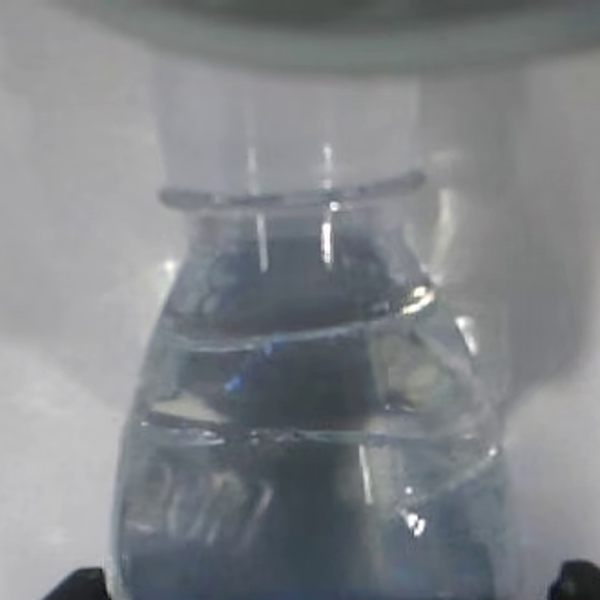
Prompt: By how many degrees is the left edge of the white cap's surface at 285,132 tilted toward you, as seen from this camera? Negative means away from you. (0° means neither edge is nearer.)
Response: -11

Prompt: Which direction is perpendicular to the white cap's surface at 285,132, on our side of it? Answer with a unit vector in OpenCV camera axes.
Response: x=-0.17, y=0.30, z=-0.94

